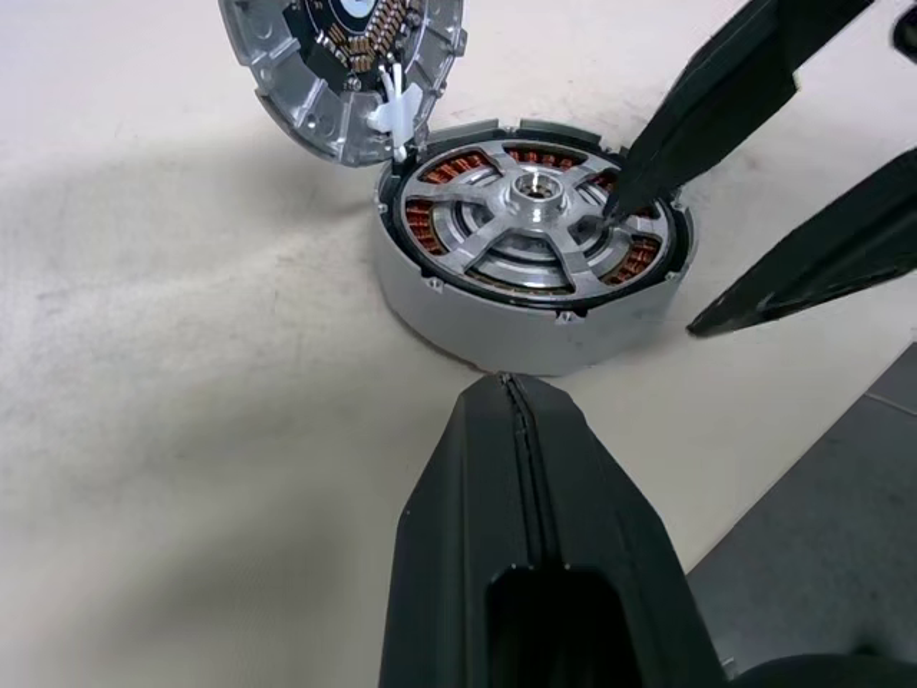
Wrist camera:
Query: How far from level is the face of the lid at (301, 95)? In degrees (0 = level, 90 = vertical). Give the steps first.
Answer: Normal (right, down, forward): [0.86, 0.18, -0.47]
Up: [0.04, -0.64, -0.77]
Result: 73 degrees.
